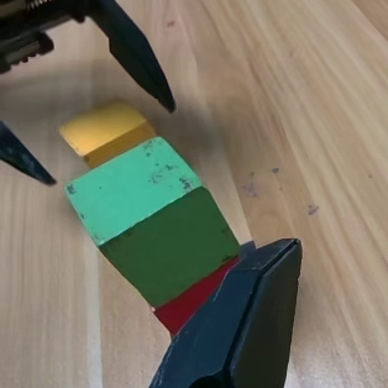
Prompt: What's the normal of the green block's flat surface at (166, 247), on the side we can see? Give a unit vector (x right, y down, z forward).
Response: [0.35, 0.49, -0.80]

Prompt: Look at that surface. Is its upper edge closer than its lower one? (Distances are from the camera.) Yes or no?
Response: Yes.

